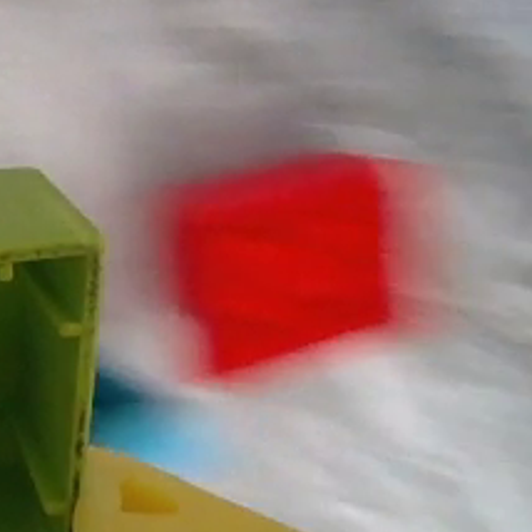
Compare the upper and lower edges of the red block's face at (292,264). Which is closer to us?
Upper

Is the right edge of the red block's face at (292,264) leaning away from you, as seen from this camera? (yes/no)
Yes

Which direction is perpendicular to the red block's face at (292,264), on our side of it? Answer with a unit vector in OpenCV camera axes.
(0.62, 0.25, -0.75)

